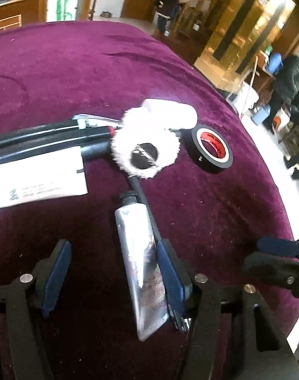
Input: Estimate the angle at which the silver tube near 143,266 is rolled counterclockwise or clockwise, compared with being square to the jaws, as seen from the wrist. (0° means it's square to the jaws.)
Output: 12° counterclockwise
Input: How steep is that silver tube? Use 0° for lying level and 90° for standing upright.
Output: 1°
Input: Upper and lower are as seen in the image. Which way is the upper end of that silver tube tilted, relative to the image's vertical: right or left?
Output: left
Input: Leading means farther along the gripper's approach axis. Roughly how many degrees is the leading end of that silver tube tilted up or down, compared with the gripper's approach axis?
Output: 56° up
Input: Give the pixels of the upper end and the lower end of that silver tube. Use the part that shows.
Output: 127,193 and 155,339
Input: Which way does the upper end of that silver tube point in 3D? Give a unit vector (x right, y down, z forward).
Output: [-0.24, -0.92, 0.32]
